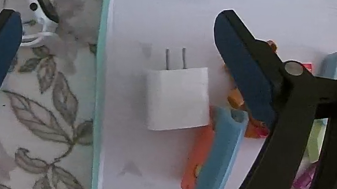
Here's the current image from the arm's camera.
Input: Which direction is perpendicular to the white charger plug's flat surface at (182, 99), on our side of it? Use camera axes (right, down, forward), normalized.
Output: (0.21, 0.04, -0.98)
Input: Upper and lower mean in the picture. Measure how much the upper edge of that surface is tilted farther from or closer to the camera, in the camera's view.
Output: 3° closer.
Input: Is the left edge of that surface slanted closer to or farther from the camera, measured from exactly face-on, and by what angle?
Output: 15° closer.
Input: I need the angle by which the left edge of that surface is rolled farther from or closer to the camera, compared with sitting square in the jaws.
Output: 1° closer.
